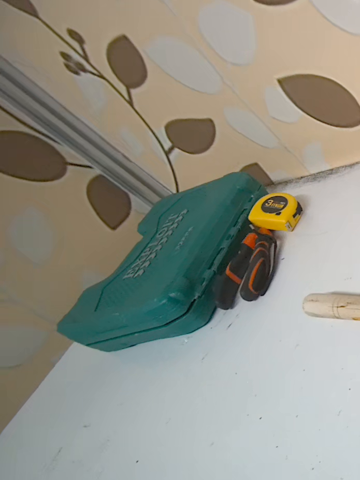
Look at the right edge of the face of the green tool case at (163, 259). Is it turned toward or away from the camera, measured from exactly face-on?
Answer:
toward
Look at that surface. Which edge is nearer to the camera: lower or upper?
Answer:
lower
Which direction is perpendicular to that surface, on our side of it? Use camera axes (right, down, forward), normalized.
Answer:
x=-0.72, y=-0.62, z=-0.30
